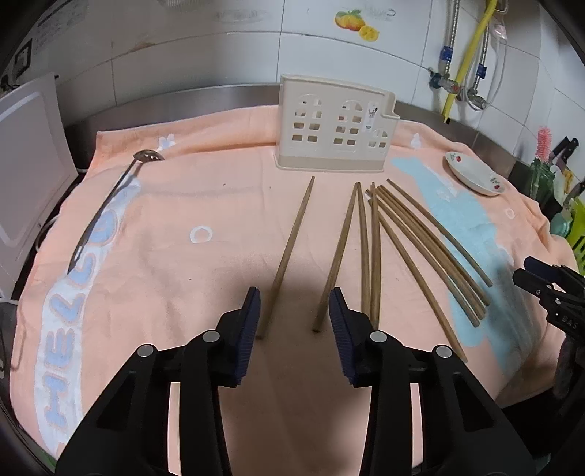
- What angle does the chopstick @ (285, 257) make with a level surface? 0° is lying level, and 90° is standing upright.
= 0 degrees
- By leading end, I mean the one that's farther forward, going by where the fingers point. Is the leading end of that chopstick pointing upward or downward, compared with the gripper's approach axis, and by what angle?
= up by 30 degrees
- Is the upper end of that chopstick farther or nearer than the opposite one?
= farther
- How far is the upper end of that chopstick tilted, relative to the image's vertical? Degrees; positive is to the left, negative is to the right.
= -19
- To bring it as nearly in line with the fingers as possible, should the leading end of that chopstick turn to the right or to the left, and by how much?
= turn it left by 15 degrees
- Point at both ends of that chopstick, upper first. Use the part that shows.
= (313, 175) and (258, 339)
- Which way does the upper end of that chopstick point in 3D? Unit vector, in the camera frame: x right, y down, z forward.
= [0.23, -0.69, 0.68]
